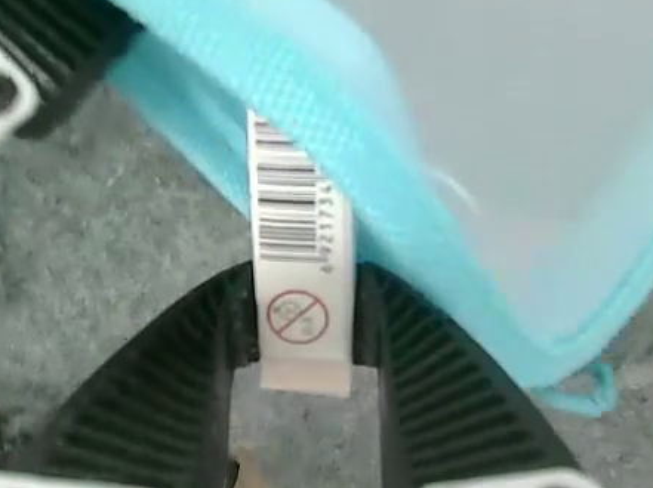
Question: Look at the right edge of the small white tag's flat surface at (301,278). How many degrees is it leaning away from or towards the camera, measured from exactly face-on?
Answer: towards by 5 deg

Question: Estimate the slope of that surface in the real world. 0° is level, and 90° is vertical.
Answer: 2 deg

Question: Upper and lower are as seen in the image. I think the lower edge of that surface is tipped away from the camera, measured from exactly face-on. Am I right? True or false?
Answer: true

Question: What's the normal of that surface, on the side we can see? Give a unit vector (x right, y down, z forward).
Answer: x=-0.05, y=0.44, z=-0.89

